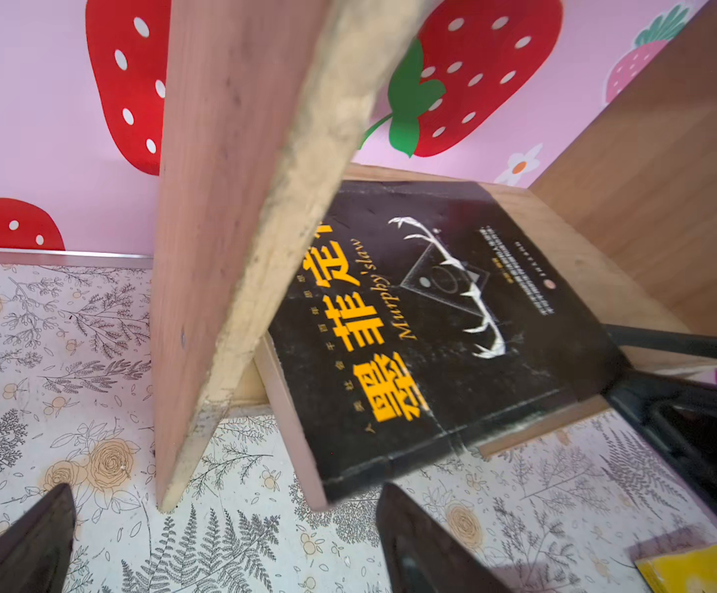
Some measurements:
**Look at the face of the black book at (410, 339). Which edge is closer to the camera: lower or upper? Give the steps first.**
Normal (right, down, forward): [0.48, -0.60, -0.64]
Result: lower

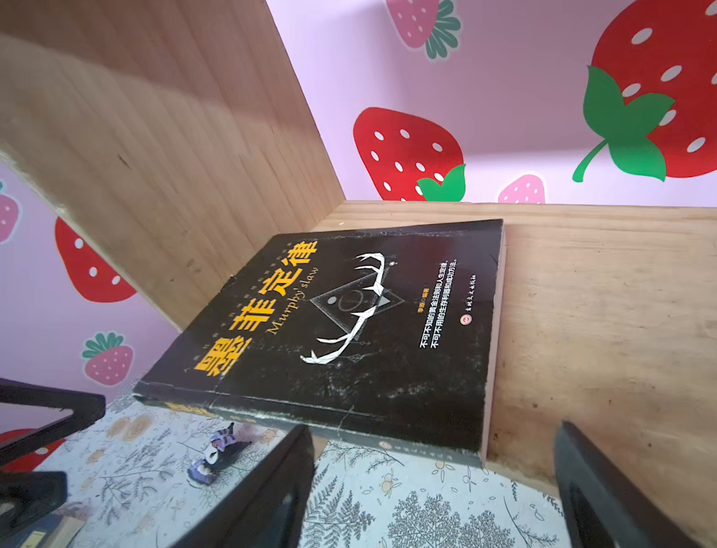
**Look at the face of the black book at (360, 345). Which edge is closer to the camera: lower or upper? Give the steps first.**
Normal (right, down, forward): [-0.35, -0.75, -0.56]
Result: lower

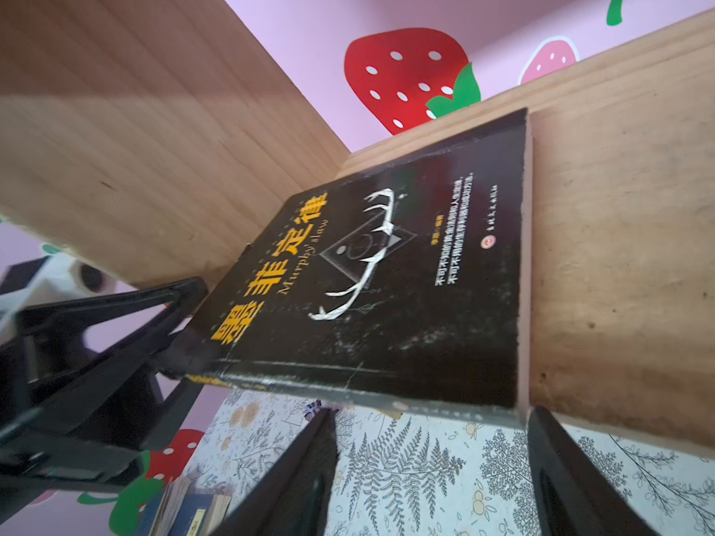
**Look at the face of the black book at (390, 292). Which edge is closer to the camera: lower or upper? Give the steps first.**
Normal (right, down, forward): [-0.57, -0.62, -0.54]
Result: lower

